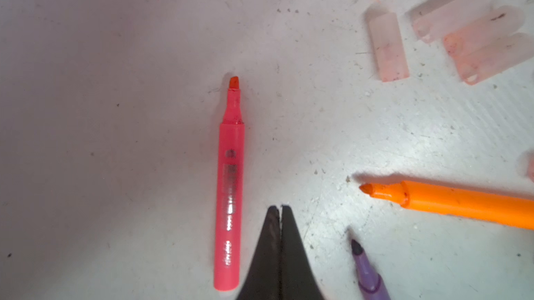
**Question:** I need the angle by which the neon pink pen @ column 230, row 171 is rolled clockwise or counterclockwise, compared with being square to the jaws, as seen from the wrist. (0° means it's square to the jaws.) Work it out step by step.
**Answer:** Ends: upper column 234, row 77; lower column 225, row 291
Axis, lower to upper (right, down, forward): x=0.04, y=-0.97, z=-0.26
Fingers: x=0.03, y=-0.65, z=0.76
Result: 3 deg clockwise

